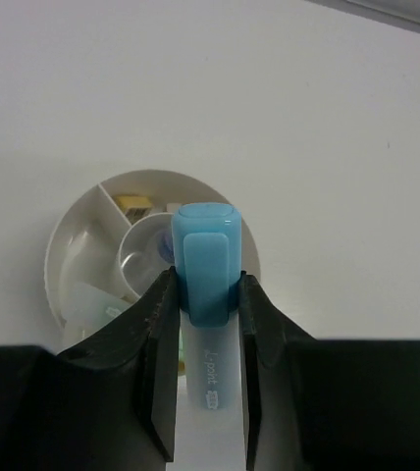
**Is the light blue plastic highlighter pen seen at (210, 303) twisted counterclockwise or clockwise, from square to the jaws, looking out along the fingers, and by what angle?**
0 degrees

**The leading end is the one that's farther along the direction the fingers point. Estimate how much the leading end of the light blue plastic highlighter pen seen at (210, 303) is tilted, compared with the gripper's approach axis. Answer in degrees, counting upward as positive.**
70

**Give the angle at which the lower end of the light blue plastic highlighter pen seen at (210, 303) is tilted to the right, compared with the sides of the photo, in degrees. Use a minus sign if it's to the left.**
2

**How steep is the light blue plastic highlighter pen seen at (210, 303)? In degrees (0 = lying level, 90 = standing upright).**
45 degrees

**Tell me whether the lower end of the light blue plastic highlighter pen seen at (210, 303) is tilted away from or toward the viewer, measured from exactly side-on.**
away from the viewer

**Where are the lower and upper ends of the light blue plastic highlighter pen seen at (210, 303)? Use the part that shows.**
(215, 412) and (206, 203)

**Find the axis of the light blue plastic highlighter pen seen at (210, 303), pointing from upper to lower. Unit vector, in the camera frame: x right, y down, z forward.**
(0.03, 0.86, 0.50)

